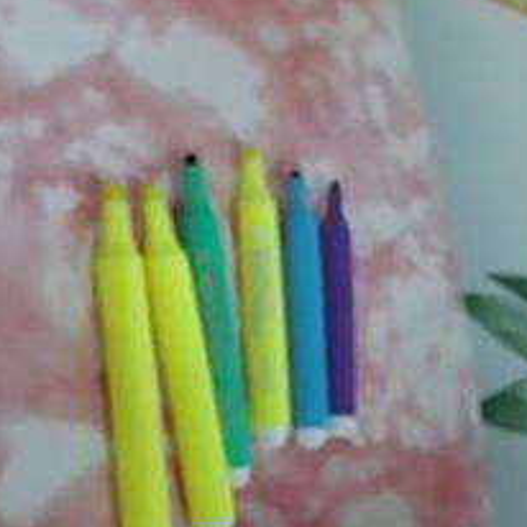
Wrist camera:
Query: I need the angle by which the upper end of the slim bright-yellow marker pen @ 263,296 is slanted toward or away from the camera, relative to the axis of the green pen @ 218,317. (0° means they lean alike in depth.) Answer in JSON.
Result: {"direction": "away", "degrees": 8}
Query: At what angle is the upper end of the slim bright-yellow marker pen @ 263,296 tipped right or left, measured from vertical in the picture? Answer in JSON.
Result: {"direction": "left", "degrees": 4}
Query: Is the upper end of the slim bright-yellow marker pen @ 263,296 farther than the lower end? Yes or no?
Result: yes
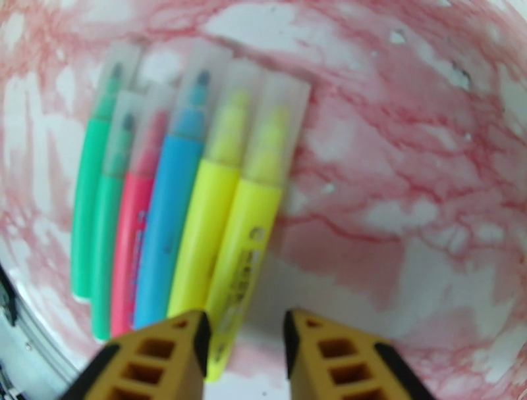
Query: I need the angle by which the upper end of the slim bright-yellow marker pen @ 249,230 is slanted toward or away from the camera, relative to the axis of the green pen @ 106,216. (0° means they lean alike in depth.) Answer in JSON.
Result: {"direction": "away", "degrees": 1}
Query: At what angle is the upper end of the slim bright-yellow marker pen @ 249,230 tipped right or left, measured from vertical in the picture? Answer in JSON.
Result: {"direction": "right", "degrees": 15}
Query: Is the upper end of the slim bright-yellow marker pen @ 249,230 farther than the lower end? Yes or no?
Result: no
